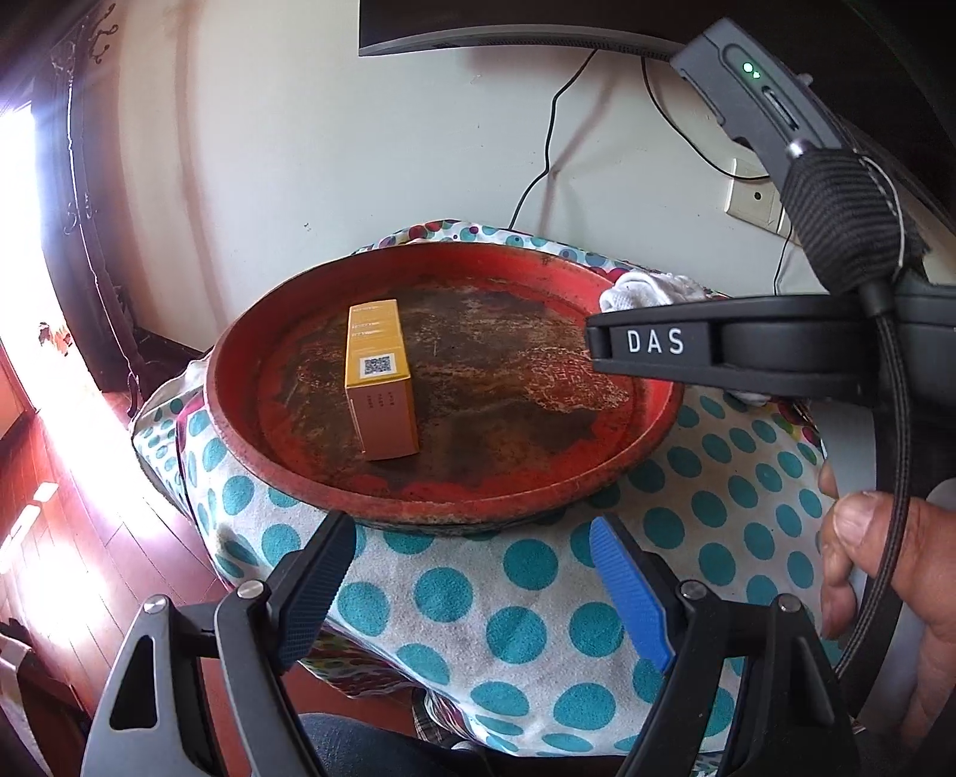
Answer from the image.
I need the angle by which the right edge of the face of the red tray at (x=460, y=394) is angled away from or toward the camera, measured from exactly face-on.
Away by 1 degree.

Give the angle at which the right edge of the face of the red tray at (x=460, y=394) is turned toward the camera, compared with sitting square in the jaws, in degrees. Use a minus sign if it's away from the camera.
-1

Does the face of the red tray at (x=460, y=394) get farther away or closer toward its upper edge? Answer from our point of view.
Farther away.

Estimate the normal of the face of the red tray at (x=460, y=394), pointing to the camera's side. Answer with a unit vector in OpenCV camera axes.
[0.04, -0.78, -0.63]

